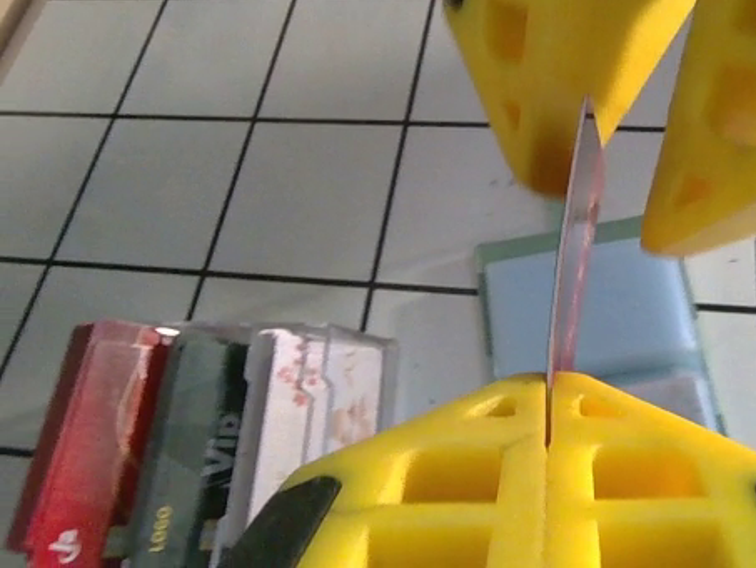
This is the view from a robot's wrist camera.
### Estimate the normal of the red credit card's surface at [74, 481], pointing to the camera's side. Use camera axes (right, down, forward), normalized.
(0.43, -0.28, -0.86)

